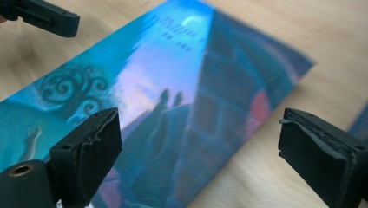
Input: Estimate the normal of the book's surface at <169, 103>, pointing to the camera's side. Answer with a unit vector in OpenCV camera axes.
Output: x=-0.10, y=-0.38, z=-0.92
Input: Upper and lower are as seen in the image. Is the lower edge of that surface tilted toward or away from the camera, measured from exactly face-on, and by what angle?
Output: 23 degrees toward
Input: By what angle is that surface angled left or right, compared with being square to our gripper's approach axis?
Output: 8 degrees left
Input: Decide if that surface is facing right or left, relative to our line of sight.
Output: left
